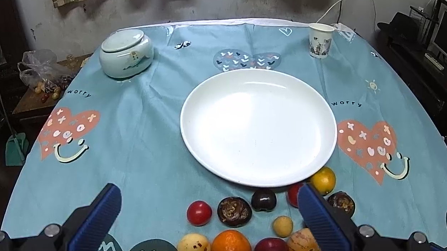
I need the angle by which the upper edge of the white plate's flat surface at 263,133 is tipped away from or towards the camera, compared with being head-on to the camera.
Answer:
40° away
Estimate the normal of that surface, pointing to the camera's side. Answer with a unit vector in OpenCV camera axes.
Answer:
(0.00, -0.67, -0.74)
